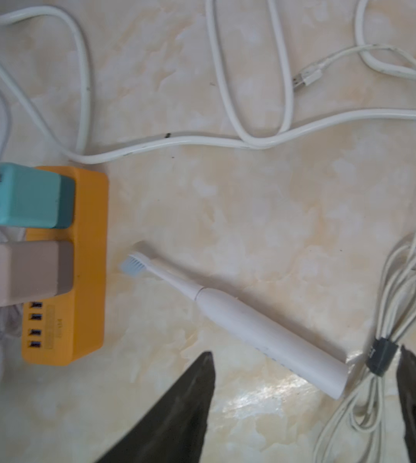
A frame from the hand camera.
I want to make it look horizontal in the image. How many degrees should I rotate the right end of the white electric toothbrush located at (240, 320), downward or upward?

turn it 32° upward

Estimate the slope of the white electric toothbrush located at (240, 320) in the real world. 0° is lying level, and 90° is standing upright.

4°

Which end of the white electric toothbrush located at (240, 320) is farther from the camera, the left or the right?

the left end

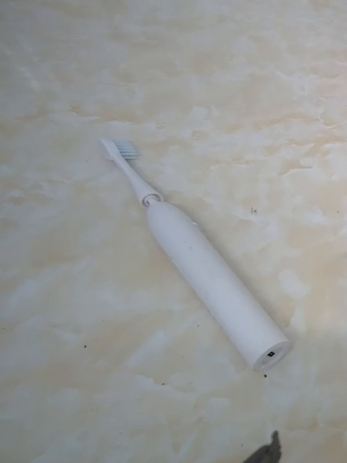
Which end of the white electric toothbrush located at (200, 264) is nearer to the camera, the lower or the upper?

the lower end

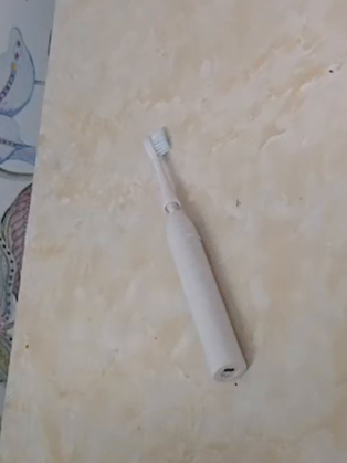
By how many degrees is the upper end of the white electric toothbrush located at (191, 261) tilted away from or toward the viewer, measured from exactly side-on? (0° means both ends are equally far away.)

42° away from the viewer

